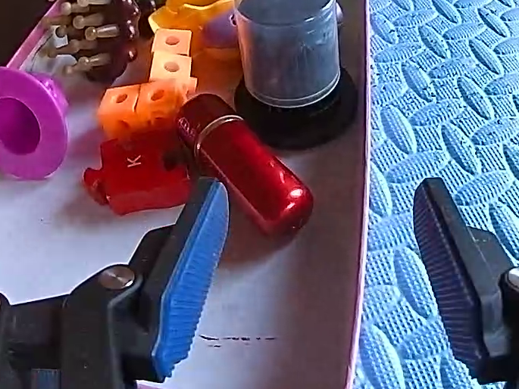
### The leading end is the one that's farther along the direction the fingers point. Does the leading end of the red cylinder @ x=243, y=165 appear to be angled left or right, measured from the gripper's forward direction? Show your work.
Ends: upper x=186, y=102; lower x=301, y=227
Axis, lower to upper (right, down, forward): x=-0.61, y=-0.67, z=0.42
Fingers: x=0.12, y=-0.51, z=0.85
Result: left

